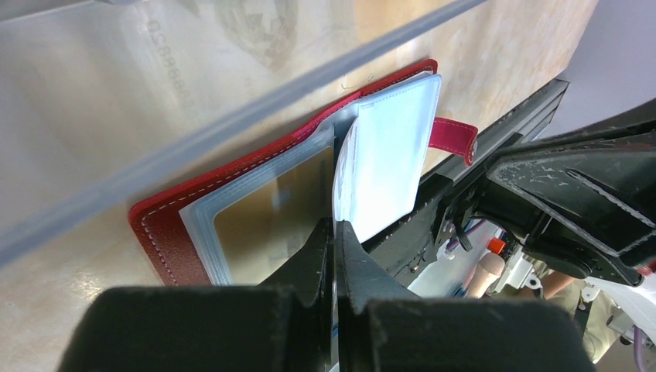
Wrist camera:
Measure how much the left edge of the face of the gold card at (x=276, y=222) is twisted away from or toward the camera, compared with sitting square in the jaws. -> 47 deg toward the camera.
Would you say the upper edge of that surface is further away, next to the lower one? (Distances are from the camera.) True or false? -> False.
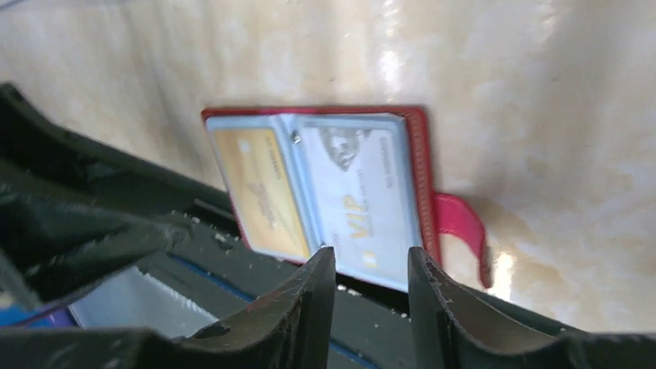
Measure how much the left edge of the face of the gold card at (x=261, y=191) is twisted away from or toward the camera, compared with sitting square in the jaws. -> 32 deg away from the camera.
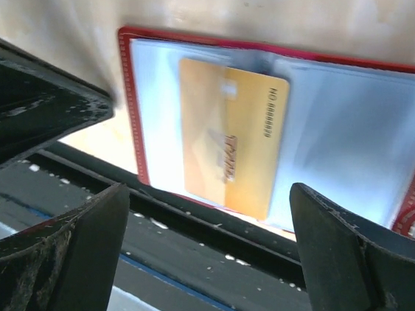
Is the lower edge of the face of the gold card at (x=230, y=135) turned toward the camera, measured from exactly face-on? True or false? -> False.
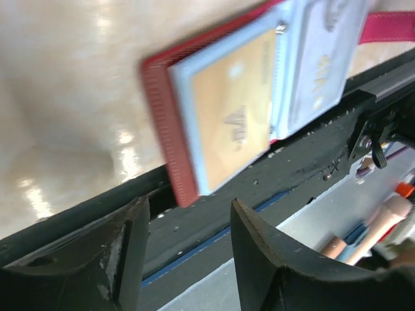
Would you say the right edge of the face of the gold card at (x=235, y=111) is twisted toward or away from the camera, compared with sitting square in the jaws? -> Away from the camera.
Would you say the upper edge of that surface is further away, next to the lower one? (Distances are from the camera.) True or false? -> False.
